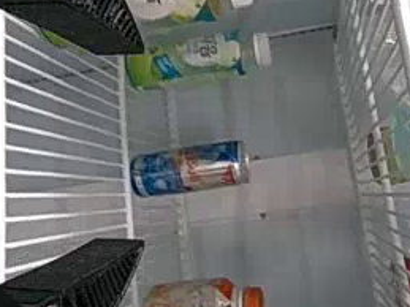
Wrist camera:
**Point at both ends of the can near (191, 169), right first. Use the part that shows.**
(248, 159) and (131, 181)

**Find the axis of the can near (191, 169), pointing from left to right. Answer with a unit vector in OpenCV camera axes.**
x=0.94, y=-0.18, z=-0.30

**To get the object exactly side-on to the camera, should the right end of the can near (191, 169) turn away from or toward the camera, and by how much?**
Turn it 21 degrees away from the camera

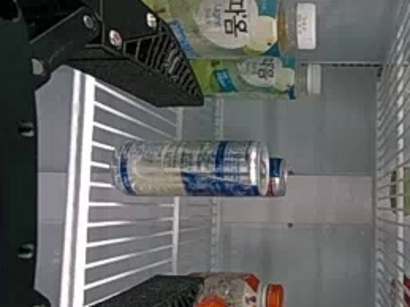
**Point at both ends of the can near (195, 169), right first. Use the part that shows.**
(268, 168) and (111, 170)

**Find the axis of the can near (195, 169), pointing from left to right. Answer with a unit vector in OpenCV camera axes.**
x=0.94, y=-0.03, z=-0.35

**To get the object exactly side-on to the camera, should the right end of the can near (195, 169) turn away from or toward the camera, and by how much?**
Turn it 23 degrees away from the camera

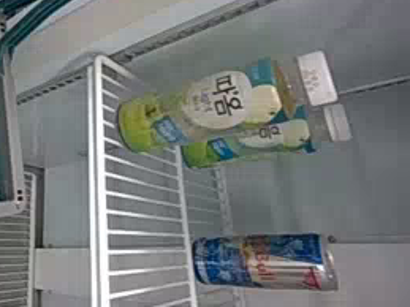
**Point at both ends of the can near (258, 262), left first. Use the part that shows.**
(194, 262) and (333, 263)

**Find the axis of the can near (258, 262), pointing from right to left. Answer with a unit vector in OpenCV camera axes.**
x=-0.91, y=0.20, z=0.35

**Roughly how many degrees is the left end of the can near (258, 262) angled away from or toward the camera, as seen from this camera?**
17 degrees away

